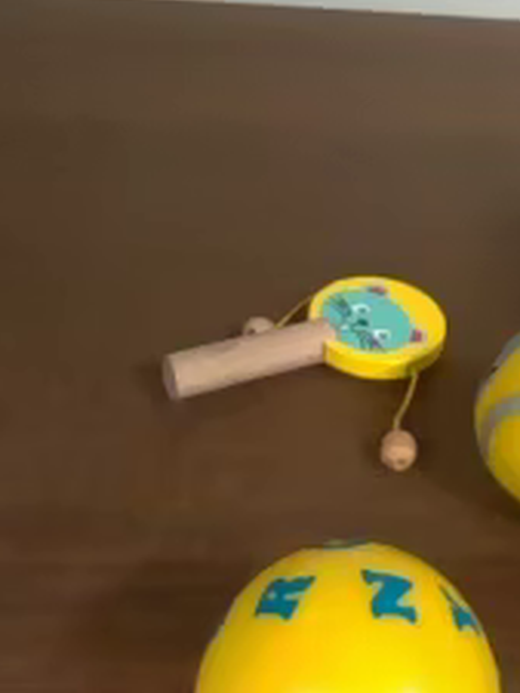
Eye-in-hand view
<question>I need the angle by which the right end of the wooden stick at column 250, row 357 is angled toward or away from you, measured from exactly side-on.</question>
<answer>Away by 20°.</answer>
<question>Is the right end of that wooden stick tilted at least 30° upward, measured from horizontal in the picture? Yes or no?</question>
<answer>No.</answer>
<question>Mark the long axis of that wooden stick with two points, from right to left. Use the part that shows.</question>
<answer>column 334, row 336 and column 163, row 378</answer>
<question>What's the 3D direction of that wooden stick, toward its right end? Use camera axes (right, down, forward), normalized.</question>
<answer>x=0.91, y=-0.21, z=0.35</answer>
